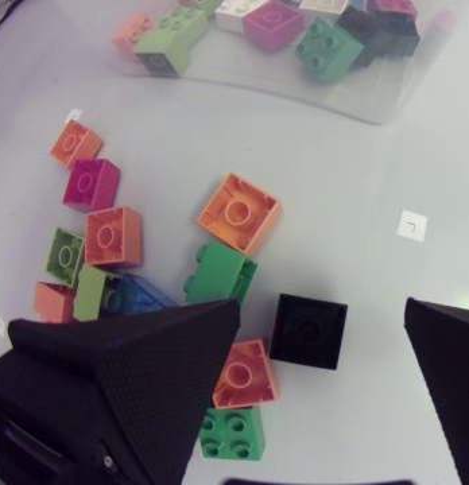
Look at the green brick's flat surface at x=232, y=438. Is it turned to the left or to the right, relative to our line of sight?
to the left
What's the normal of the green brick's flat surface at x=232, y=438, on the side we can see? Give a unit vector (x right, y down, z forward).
(-0.22, -0.19, -0.96)
